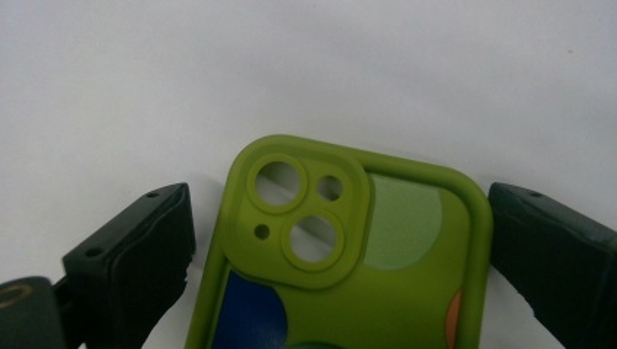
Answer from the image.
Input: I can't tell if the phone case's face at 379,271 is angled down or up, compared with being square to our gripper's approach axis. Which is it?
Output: Up.
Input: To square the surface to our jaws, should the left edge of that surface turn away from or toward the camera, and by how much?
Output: Turn it 3° toward the camera.
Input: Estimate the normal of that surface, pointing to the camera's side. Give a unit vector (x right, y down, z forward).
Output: [-0.05, -0.18, -0.98]
